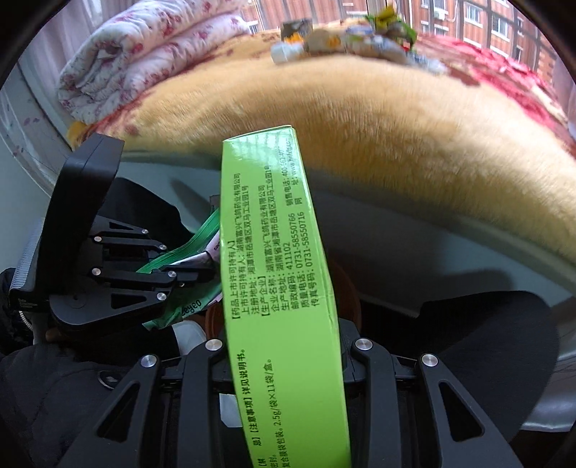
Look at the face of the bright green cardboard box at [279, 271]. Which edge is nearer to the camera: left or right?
Right.
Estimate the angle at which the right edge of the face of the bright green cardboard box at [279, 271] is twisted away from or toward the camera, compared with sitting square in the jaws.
Toward by 5 degrees.
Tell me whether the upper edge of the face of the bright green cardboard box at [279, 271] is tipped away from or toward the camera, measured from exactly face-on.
Away.
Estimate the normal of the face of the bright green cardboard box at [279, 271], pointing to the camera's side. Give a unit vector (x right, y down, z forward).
x=-0.10, y=-0.36, z=-0.93
